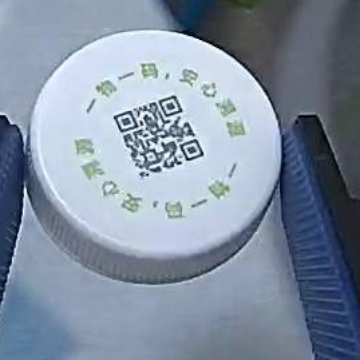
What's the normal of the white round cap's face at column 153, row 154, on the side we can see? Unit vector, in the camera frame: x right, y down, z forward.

[0.12, -0.26, -0.96]

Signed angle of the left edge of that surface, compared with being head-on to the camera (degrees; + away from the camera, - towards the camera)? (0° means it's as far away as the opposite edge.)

-6

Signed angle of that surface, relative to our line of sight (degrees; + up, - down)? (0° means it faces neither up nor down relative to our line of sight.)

17

